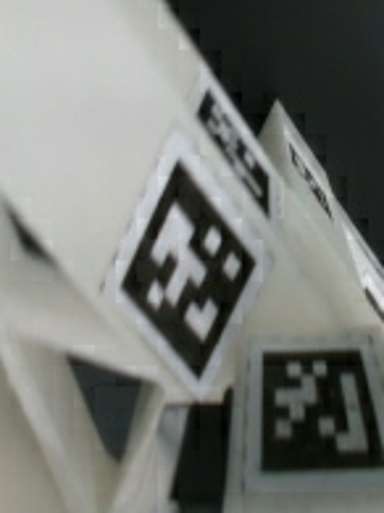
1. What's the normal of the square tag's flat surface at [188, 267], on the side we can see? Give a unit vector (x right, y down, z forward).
(-0.15, 0.34, -0.93)
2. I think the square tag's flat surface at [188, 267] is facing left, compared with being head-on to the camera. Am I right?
Yes
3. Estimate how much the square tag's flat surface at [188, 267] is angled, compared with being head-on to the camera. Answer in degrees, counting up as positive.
-21
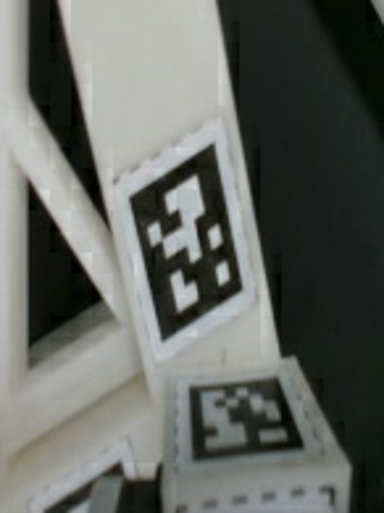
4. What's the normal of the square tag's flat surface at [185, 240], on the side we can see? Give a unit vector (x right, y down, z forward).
(-0.01, 0.13, -0.99)
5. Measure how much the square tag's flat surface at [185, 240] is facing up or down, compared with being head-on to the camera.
6° down
